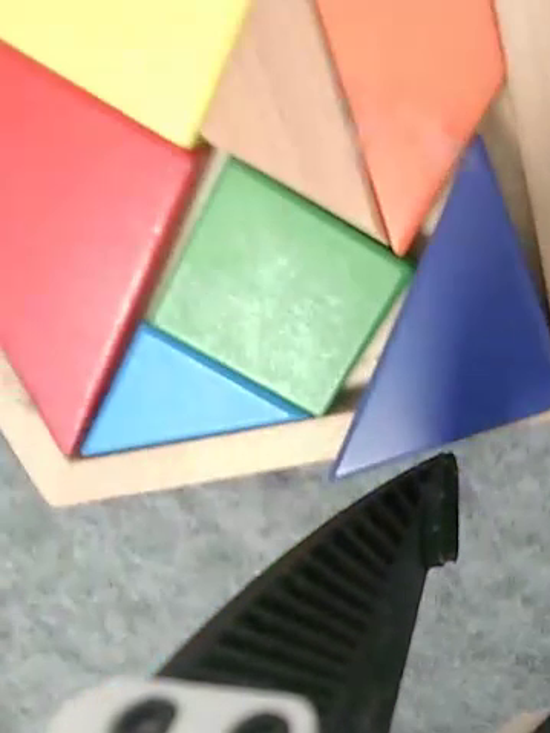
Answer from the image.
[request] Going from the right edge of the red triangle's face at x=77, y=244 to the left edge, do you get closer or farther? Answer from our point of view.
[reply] Farther.
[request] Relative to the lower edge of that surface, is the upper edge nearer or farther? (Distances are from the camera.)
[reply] Nearer.
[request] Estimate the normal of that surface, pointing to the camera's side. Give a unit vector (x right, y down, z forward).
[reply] x=-0.30, y=0.41, z=-0.86
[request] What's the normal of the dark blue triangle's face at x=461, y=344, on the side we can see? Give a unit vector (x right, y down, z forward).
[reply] x=-0.28, y=0.28, z=-0.92
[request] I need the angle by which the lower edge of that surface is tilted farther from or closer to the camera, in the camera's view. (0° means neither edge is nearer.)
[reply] 15 degrees farther.
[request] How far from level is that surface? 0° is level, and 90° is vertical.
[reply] 10 degrees.
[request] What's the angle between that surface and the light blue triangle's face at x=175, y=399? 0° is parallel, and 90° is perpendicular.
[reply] 10 degrees.
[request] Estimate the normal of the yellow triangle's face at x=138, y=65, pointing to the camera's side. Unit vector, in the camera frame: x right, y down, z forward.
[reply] x=-0.27, y=0.43, z=-0.86
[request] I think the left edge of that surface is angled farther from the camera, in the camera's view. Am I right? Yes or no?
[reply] Yes.
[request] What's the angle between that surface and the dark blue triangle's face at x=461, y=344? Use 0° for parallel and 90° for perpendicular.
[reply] 9 degrees.
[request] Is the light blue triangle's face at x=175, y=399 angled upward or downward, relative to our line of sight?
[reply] Down.
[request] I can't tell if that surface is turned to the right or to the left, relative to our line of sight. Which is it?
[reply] Left.
